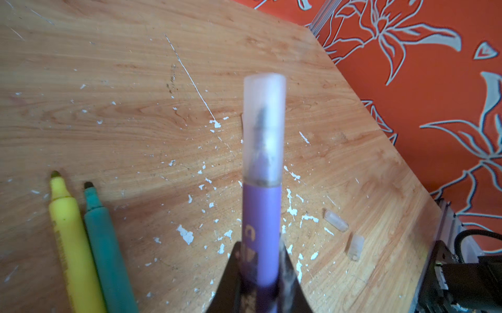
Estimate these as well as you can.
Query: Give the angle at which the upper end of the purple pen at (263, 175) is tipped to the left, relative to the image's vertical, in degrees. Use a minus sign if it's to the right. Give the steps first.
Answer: Ends: upper (264, 73); lower (262, 295)
Result: 0
